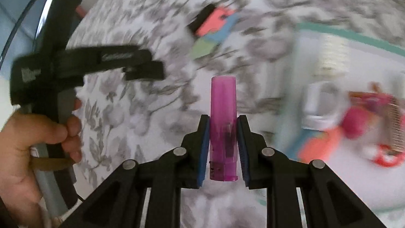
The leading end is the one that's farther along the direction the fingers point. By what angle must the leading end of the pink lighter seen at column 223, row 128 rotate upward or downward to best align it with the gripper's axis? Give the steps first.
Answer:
Ends: upper column 223, row 76; lower column 222, row 181
Axis, lower to upper (right, down, forward): [0.04, -0.99, 0.16]
Fingers: [0.10, -0.47, 0.88]
Result: turn it 53 degrees down
